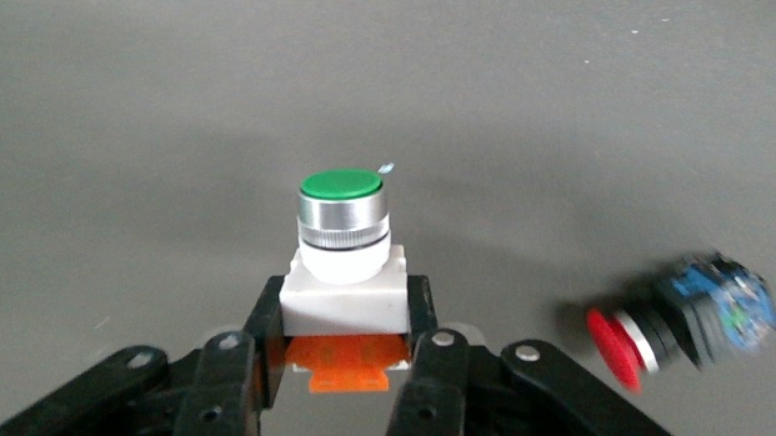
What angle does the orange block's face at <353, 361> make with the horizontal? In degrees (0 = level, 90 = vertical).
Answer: 58 degrees.
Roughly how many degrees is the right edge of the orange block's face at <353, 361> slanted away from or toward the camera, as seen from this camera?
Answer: Toward by 11 degrees.
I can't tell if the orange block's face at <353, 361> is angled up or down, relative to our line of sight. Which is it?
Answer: Up.
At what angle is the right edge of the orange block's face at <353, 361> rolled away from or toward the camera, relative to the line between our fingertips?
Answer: Toward by 7 degrees.
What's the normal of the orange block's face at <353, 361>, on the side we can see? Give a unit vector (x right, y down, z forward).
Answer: [-0.13, -0.58, -0.80]
